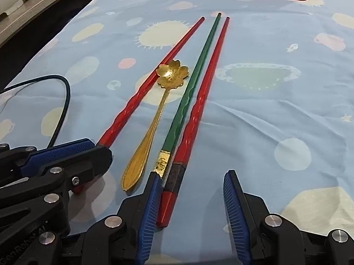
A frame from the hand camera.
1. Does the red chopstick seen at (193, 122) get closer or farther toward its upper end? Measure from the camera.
Farther.
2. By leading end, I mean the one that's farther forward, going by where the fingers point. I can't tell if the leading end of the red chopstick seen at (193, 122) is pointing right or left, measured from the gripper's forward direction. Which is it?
Right.
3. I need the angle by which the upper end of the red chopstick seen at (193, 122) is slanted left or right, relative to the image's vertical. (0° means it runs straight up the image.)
Right by 18 degrees.
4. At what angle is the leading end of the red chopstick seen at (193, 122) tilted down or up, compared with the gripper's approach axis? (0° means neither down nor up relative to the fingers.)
Up by 37 degrees.
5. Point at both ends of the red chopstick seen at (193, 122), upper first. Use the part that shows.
(228, 17) and (159, 226)
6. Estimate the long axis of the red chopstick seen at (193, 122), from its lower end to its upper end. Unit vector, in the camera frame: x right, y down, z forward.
x=0.29, y=-0.78, z=0.55
